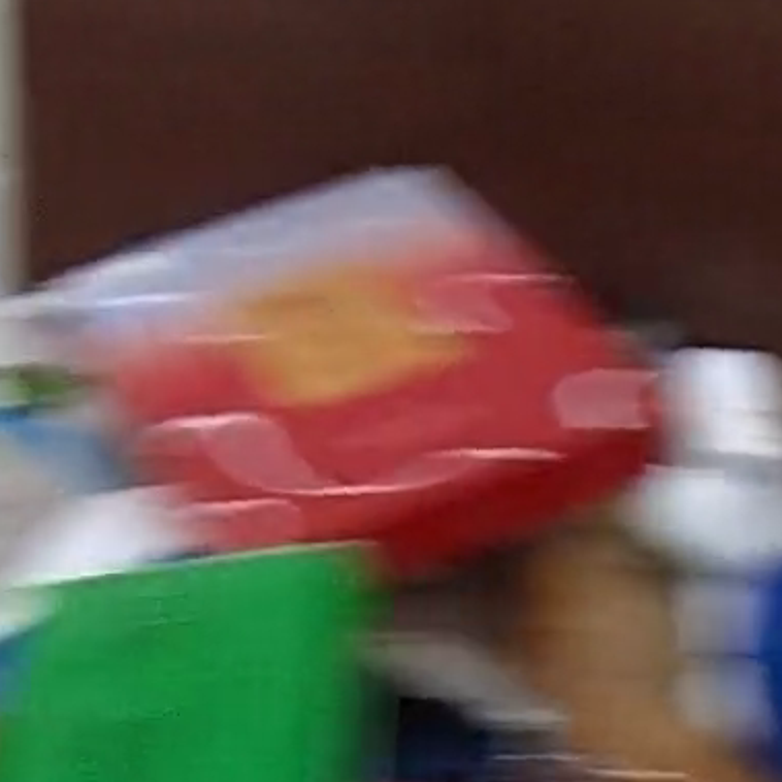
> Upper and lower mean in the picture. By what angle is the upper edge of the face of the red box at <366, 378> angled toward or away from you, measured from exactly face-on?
away by 55°
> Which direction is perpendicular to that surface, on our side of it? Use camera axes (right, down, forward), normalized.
[-0.13, -0.80, -0.58]
